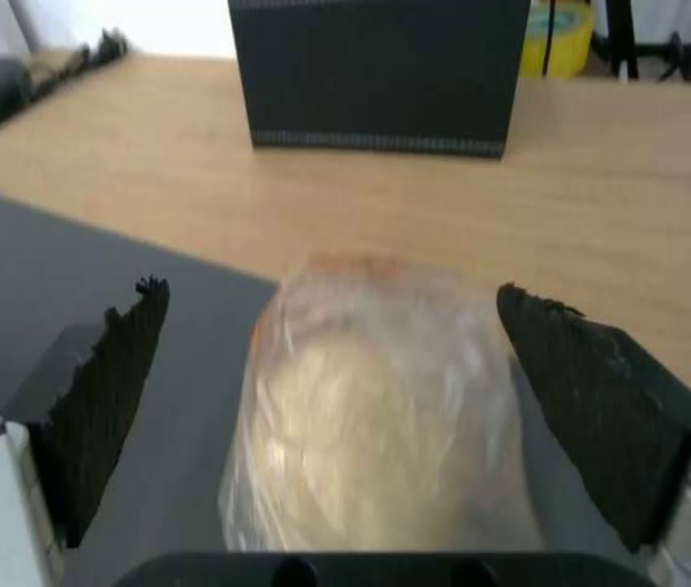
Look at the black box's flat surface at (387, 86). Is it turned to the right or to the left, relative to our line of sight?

to the left

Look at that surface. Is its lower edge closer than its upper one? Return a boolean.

false

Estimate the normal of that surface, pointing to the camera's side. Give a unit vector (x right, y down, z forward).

(-0.23, 0.70, -0.68)

